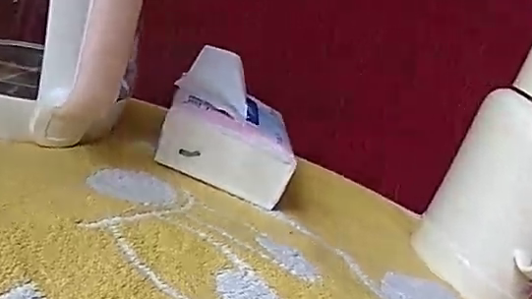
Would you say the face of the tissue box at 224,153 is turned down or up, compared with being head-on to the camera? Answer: Down
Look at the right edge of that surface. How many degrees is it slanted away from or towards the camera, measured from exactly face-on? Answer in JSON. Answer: {"direction": "away", "degrees": 1}
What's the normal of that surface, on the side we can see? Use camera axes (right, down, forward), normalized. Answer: [0.08, 0.17, -0.98]
